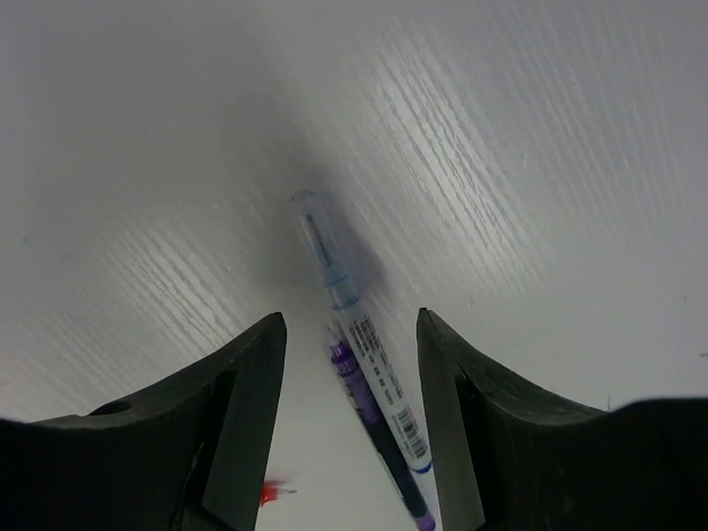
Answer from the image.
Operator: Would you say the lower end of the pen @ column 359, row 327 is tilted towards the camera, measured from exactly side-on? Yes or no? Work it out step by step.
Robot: Ends: lower column 425, row 472; upper column 297, row 191
Axis, upper to lower (right, down, forward): x=0.37, y=0.86, z=0.35
Result: No
